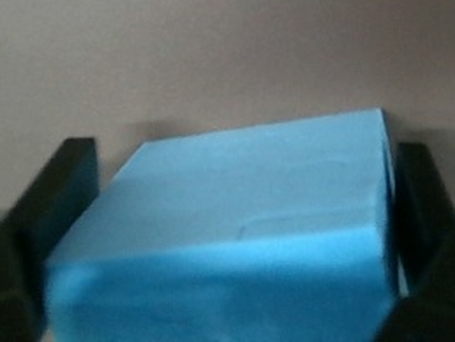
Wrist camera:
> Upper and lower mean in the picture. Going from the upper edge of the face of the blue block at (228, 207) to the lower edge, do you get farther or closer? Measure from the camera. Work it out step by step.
Normal (right, down, forward): [-0.19, -0.90, -0.39]
Result: Closer.
